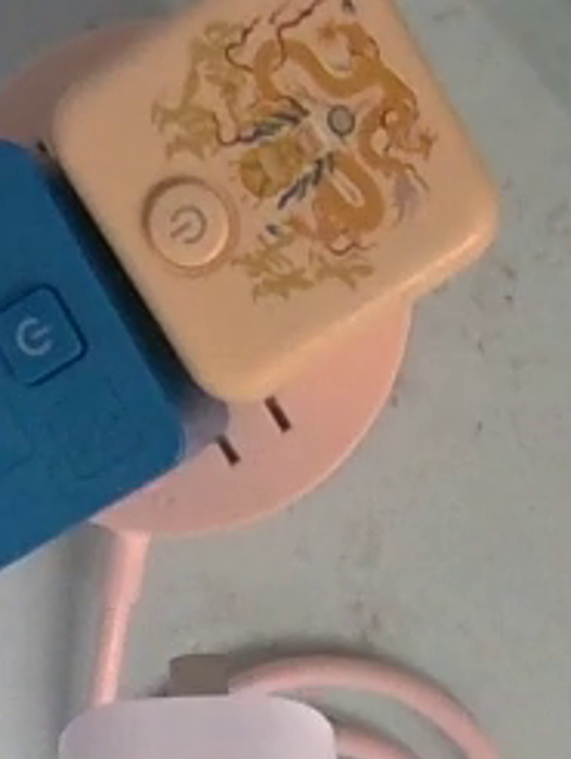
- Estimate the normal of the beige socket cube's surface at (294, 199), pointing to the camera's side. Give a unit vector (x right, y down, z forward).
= x=-0.05, y=0.02, z=-1.00
